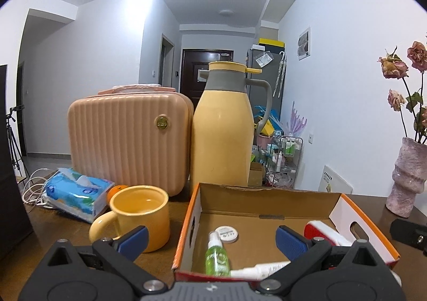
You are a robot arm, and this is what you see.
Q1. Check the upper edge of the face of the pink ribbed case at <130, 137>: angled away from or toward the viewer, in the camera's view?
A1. Toward

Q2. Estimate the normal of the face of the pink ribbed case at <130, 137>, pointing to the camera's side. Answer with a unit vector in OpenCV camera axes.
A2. [-0.01, 0.26, -0.97]

